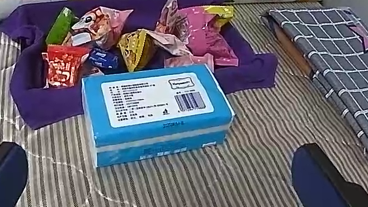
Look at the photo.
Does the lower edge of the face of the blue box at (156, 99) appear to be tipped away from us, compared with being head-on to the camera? No
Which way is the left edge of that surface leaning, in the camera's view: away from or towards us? Towards
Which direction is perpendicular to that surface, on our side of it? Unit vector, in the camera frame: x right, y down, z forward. x=0.17, y=-0.65, z=-0.74
